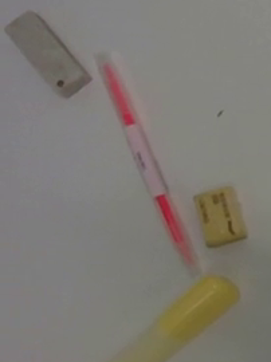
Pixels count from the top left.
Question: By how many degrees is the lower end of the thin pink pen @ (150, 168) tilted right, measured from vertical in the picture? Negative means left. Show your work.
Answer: Ends: lower (194, 273); upper (101, 53)
Result: 23

